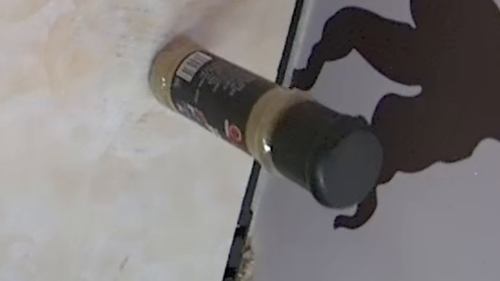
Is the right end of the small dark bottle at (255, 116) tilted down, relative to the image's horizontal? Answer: Yep
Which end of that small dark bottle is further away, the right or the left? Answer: The left end
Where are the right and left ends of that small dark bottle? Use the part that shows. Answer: (375, 183) and (153, 60)
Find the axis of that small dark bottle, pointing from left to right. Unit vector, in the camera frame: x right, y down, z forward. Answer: x=0.71, y=0.39, z=-0.58
